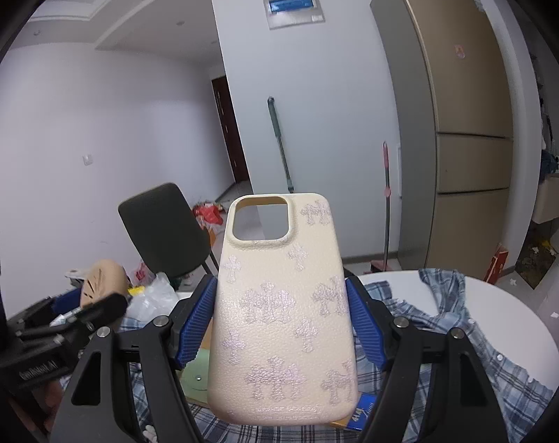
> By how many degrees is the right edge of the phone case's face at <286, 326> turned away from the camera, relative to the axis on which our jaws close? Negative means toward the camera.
-2
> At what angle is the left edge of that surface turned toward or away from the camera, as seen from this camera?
0 degrees
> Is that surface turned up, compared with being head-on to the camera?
yep
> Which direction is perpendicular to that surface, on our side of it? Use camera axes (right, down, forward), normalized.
(-0.03, -0.67, -0.74)
